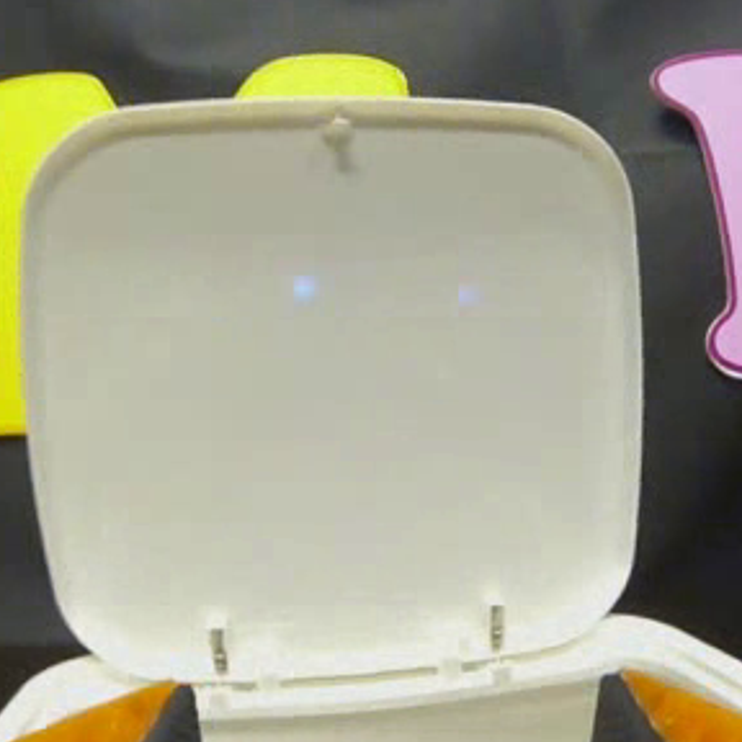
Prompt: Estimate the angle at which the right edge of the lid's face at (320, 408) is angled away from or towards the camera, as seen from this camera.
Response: 7 deg away.

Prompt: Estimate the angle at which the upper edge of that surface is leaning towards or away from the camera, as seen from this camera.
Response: 7 deg towards.

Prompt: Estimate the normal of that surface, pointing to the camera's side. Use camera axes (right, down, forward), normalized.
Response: x=0.18, y=0.06, z=-0.98

